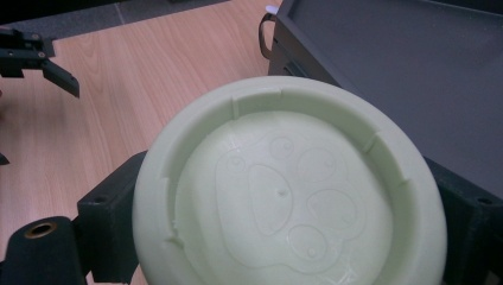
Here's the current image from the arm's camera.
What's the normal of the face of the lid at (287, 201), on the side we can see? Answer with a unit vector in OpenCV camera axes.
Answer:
[0.03, -0.50, -0.86]
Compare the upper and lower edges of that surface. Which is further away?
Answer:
Upper.
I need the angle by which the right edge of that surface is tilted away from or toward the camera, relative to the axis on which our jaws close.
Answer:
Away by 1 degree.
